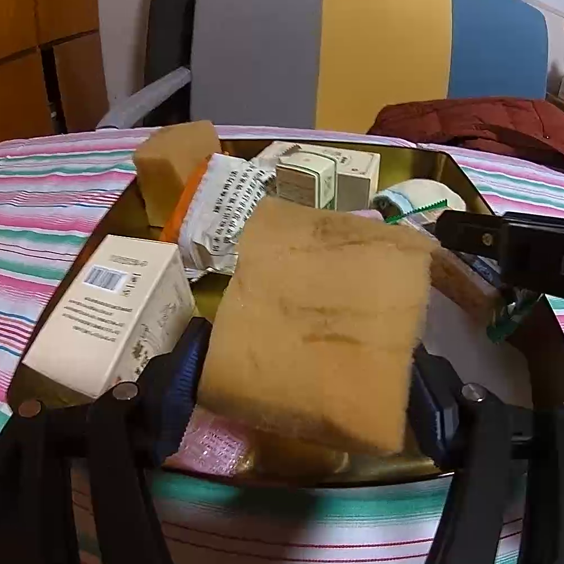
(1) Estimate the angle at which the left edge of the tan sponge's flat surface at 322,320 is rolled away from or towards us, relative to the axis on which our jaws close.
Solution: Away by 3 degrees
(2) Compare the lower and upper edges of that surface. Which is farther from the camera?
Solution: Upper
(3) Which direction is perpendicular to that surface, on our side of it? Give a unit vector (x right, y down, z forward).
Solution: [-0.08, -0.35, -0.93]
